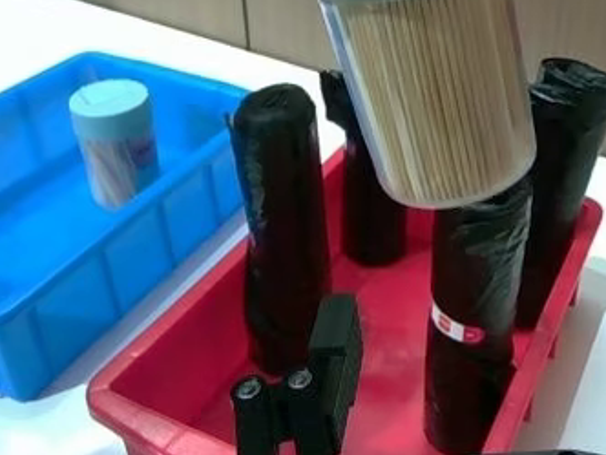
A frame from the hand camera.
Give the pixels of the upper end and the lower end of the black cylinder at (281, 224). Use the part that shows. (275, 85) and (287, 373)
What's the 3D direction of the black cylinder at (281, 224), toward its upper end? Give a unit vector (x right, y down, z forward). x=-0.04, y=-0.80, z=-0.60
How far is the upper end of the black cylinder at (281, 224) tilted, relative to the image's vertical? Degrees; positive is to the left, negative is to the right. 2
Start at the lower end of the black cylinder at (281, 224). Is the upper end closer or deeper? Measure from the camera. Closer.
